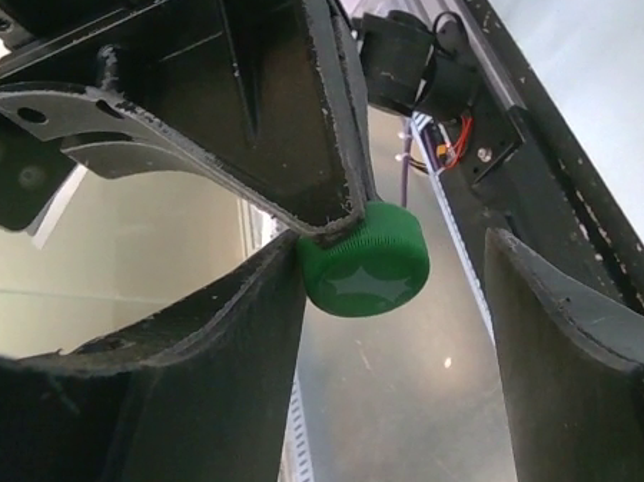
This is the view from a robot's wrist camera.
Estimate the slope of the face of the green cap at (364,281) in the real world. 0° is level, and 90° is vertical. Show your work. Normal (right, down, forward): (0.03, 0.68, -0.73)
Up: (-0.86, -0.16, -0.49)
Result: 77°
